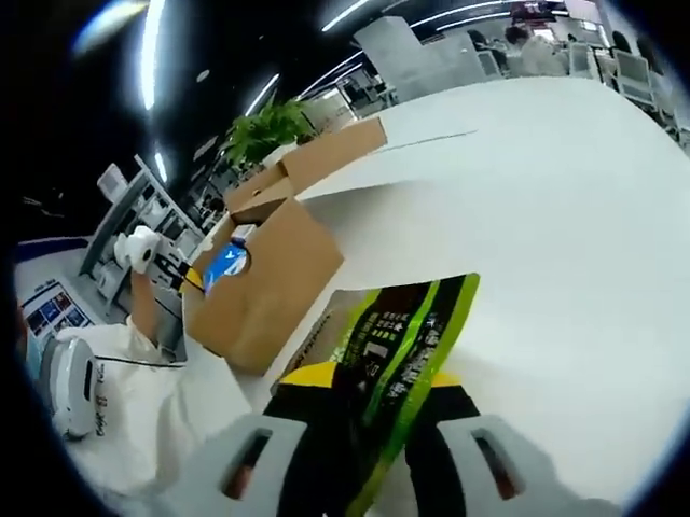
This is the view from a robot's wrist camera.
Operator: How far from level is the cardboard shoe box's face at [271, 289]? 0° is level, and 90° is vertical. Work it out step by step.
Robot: Normal (right, down, forward): (0.58, 0.03, -0.82)
Up: (-0.54, -0.63, -0.56)
Result: 83°
